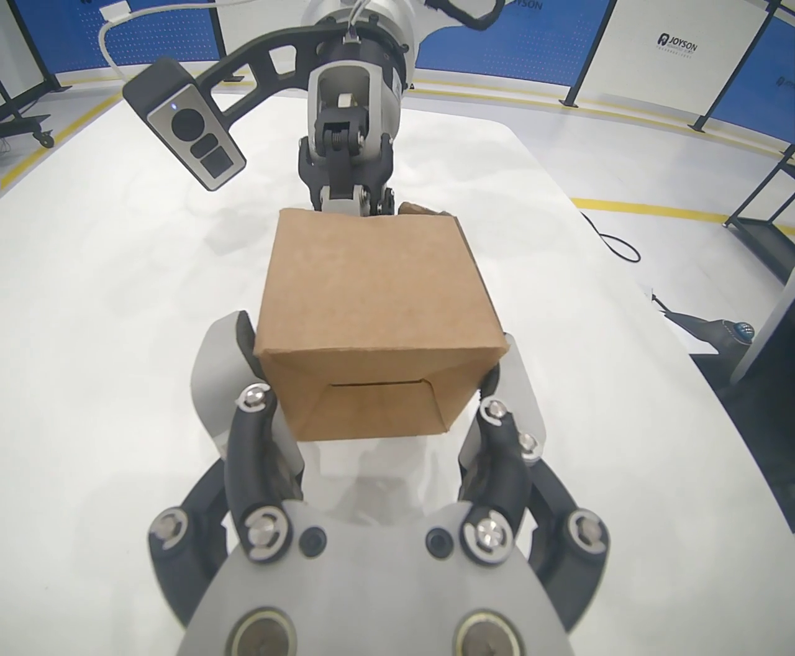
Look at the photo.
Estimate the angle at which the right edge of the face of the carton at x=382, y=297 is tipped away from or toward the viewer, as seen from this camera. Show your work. Normal (right, down, forward): [0.12, -0.60, -0.79]
Result: Away from the viewer by 6°.
